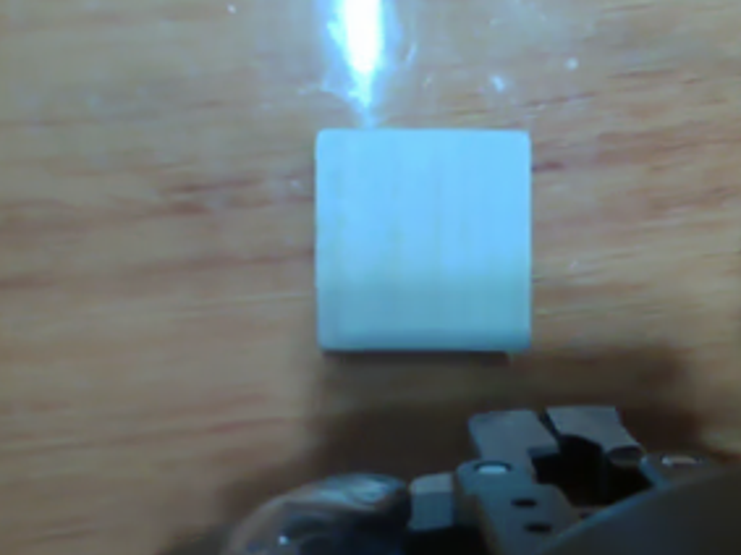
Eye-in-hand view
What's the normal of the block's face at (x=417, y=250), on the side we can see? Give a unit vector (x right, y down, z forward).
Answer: (-0.02, 0.09, -1.00)
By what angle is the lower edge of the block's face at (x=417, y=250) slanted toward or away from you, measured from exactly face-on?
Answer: away by 4 degrees
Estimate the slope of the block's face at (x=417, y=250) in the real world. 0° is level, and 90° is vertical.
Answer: 1 degree
